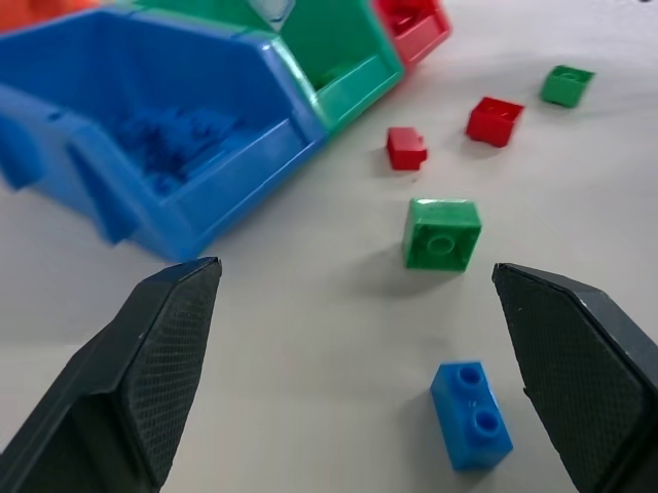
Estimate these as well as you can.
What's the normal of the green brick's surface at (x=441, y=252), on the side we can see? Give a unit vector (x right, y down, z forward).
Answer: (-0.09, 0.66, -0.74)
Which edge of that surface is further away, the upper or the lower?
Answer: the lower edge
